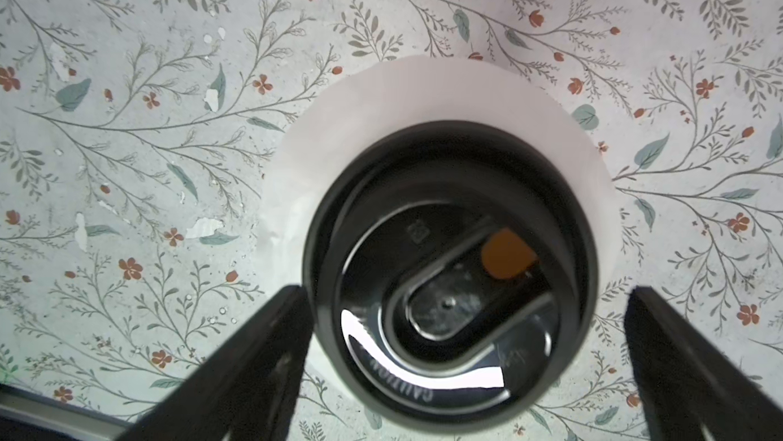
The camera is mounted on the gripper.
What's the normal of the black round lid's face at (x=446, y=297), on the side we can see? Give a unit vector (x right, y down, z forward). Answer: x=-0.17, y=0.39, z=-0.90
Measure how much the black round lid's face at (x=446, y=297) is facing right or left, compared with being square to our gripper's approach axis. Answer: 1° right
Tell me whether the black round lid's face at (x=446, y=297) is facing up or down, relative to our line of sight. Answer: down
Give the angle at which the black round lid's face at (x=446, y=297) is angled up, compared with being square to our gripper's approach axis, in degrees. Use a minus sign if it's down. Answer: 20
